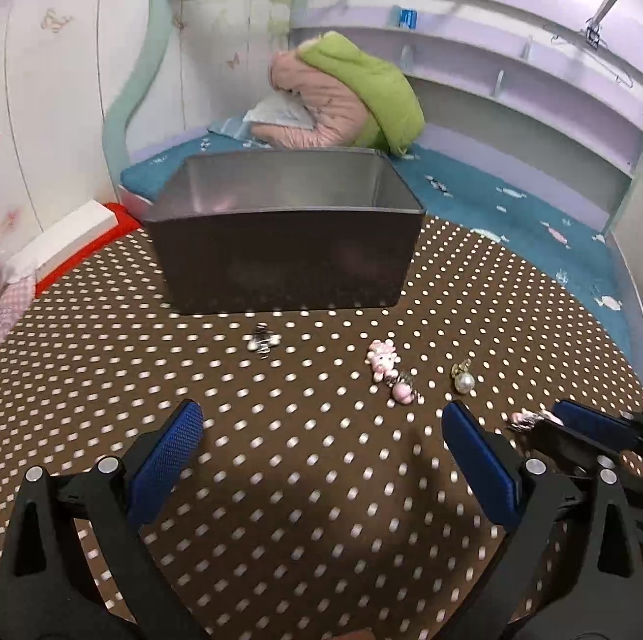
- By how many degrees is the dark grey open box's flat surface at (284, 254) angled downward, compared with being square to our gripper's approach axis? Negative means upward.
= 35
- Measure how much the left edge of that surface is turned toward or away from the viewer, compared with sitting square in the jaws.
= Toward the viewer by 6°
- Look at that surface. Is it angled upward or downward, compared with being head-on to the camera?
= Downward
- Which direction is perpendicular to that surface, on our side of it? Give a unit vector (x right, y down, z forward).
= [0.10, 0.77, -0.63]
